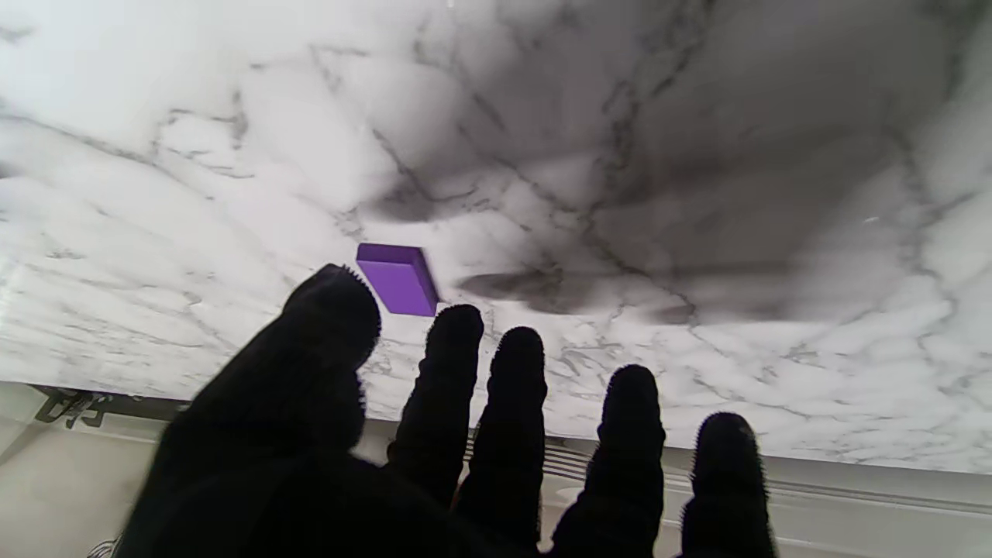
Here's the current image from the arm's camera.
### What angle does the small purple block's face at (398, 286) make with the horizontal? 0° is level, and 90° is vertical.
2°

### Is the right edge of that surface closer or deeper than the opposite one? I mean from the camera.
closer

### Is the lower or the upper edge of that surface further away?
lower

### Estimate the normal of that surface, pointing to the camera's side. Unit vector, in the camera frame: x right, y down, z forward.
(-0.14, 0.86, -0.48)

